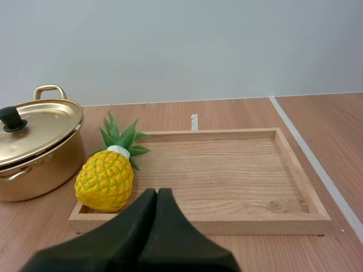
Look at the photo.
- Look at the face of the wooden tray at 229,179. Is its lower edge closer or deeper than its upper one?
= Closer
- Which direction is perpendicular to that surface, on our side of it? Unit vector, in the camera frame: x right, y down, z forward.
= x=-0.08, y=-0.81, z=-0.59
